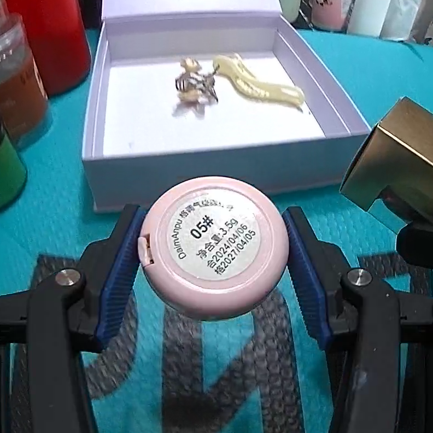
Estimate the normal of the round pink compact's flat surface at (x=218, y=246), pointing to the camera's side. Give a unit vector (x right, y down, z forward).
x=0.03, y=-0.41, z=-0.91
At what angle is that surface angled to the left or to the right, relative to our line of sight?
2° to the right
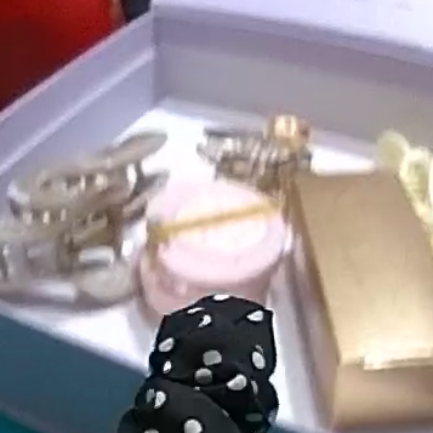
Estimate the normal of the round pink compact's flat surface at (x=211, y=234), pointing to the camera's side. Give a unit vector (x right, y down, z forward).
x=0.03, y=-0.71, z=-0.70
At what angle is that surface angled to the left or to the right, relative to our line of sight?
2° to the right
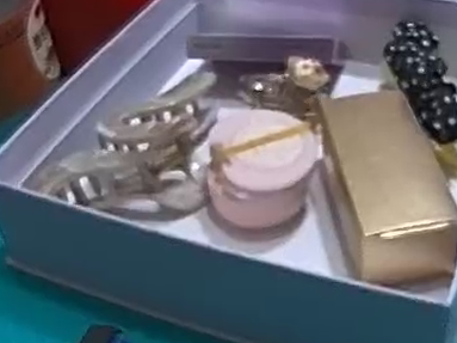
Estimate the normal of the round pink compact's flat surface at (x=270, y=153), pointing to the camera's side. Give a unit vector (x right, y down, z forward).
x=-0.03, y=-0.68, z=-0.73
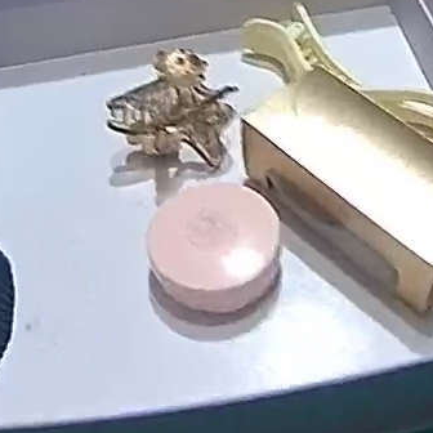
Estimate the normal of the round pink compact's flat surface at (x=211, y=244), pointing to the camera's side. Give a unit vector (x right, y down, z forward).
x=-0.10, y=-0.55, z=-0.83
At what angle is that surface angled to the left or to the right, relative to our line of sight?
7° to the left
